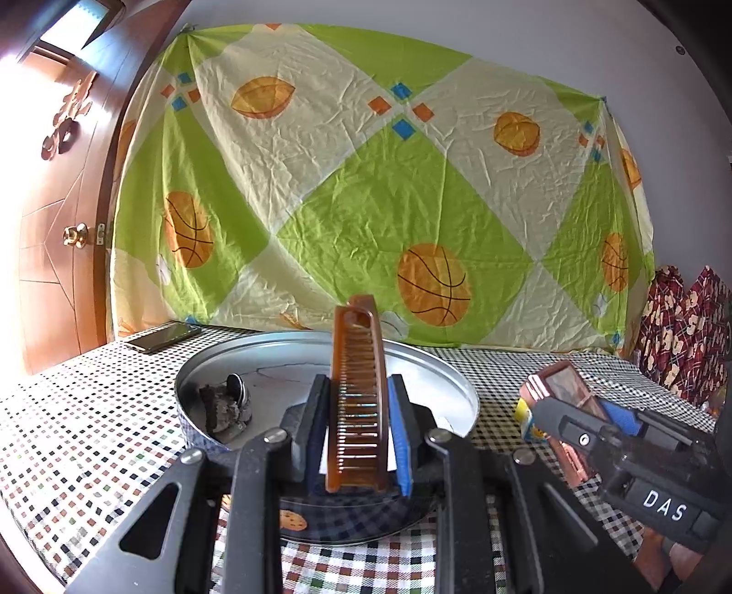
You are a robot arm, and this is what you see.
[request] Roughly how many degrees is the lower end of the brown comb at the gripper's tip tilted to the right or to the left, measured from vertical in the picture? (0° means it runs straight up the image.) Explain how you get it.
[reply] Ends: lower (361, 492); upper (355, 295)
Result: 2° to the right
